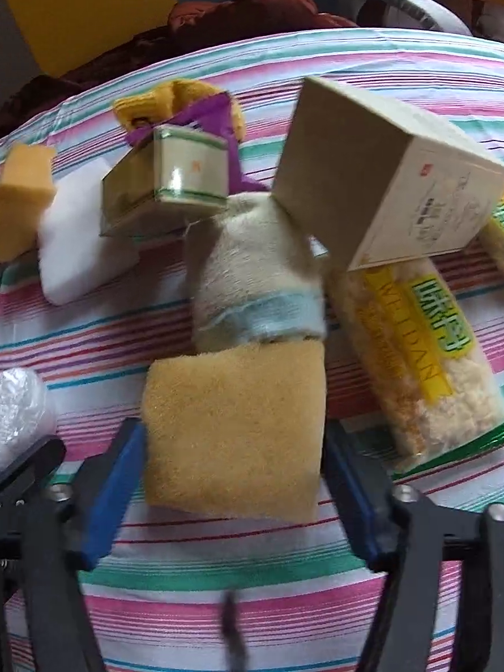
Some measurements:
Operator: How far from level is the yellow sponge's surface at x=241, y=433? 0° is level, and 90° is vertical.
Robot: 5°
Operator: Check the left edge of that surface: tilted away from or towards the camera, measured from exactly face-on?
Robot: away from the camera
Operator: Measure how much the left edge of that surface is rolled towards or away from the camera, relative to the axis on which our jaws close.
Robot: 17° away from the camera
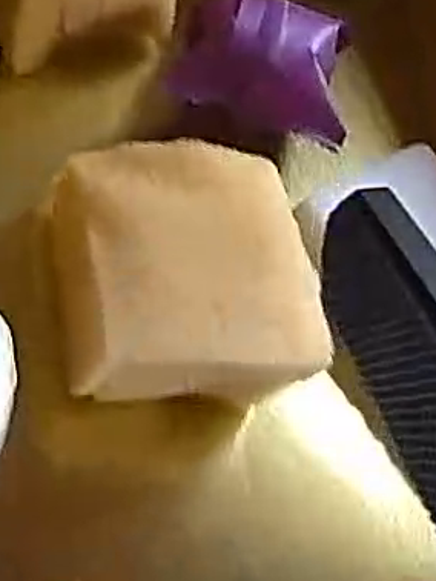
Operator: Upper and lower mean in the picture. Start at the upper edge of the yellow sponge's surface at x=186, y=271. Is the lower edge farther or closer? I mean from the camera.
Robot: closer
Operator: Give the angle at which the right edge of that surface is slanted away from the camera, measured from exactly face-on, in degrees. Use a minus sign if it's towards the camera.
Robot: 17
